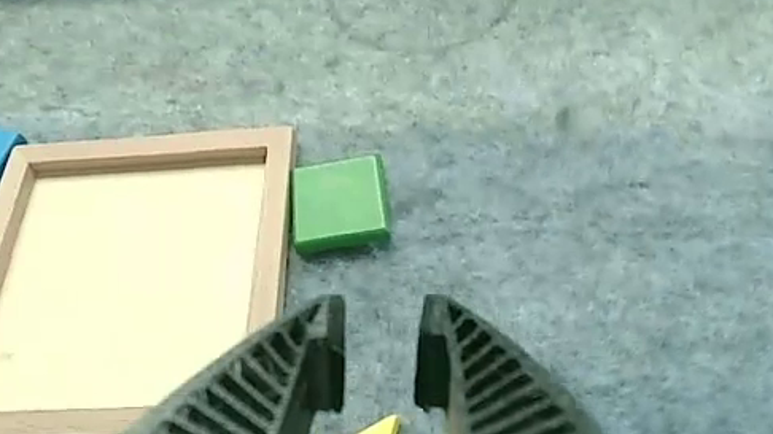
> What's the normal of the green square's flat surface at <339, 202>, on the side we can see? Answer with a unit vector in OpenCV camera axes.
x=-0.15, y=-0.48, z=-0.86
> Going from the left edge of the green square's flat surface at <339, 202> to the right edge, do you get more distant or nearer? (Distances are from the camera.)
nearer
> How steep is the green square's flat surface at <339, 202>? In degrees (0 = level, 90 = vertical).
1 deg
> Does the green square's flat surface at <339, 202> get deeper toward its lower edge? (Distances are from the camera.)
no
